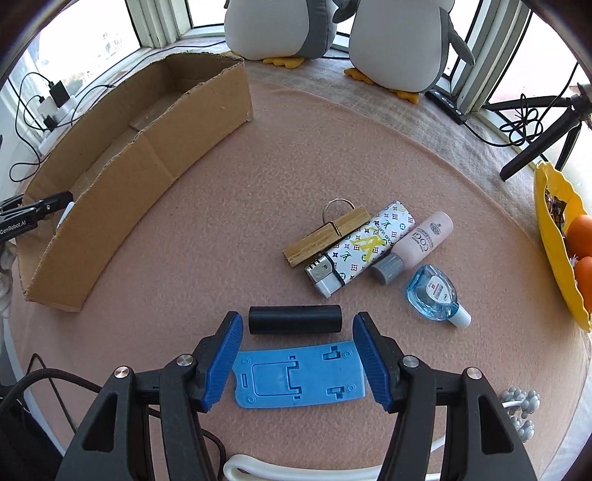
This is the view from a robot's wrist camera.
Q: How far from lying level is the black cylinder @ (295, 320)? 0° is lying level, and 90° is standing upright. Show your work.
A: Ends: right (342, 318); left (248, 321)
Axis, left to right (right, down, forward): (1.00, -0.03, 0.02)
Up: (0.00, -0.38, -0.92)
Result: 0 degrees
